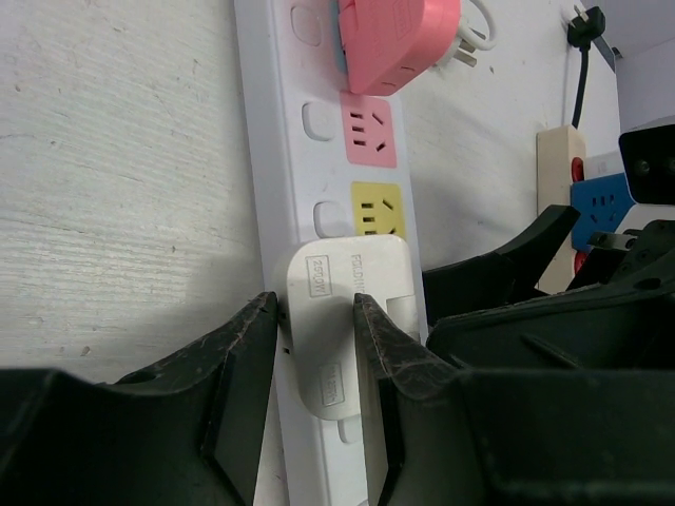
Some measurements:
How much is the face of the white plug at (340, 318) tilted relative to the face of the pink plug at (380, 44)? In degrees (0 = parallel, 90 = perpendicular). 87°
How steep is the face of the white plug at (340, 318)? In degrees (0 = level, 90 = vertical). 11°
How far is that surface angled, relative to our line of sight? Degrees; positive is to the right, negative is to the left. 31
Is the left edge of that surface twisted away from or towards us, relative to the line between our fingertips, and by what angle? 30° towards us
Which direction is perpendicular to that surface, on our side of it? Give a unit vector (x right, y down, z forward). (0.51, -0.08, -0.86)
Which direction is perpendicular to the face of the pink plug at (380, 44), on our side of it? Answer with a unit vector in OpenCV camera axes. (-0.77, 0.32, -0.55)
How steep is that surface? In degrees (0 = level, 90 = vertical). 82°
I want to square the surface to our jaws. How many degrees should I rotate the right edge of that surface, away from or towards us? turn it 51° away from us
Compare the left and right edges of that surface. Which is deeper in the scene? the left edge
